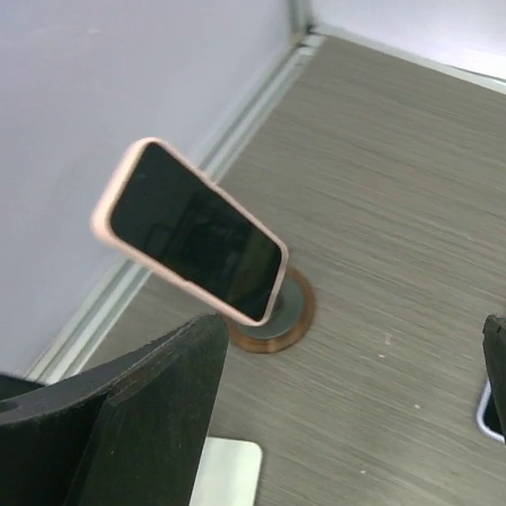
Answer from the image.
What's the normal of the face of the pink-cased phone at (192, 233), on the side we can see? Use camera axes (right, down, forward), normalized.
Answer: x=0.72, y=-0.05, z=-0.69
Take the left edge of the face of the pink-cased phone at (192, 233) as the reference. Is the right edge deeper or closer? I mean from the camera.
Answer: Deeper
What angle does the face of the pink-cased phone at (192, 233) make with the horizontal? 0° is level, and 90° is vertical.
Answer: 60°
